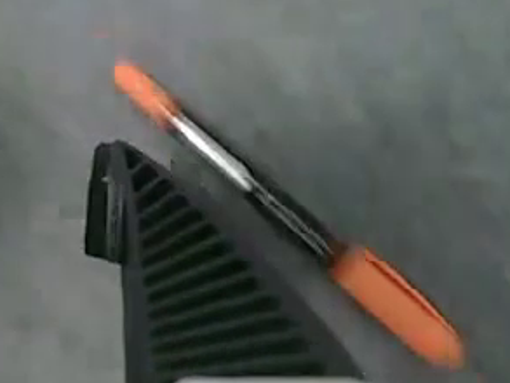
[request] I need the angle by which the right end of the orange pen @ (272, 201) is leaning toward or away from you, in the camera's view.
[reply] 1 degree toward me
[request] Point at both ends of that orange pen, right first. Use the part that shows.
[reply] (463, 362) and (114, 68)
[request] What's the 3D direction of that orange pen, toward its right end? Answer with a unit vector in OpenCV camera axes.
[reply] (0.76, 0.64, -0.03)
